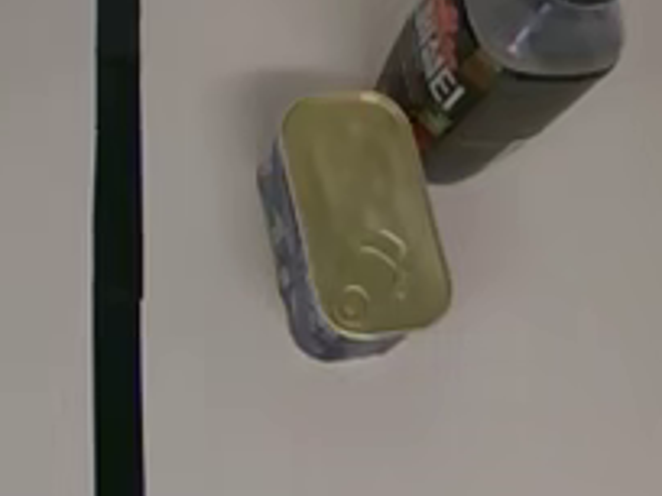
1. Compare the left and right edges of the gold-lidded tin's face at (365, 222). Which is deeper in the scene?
The right edge
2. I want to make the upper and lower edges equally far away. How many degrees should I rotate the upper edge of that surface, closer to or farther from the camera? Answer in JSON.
{"turn": "closer", "degrees": 20}
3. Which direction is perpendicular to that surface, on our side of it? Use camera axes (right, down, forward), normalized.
(0.23, -0.31, -0.92)
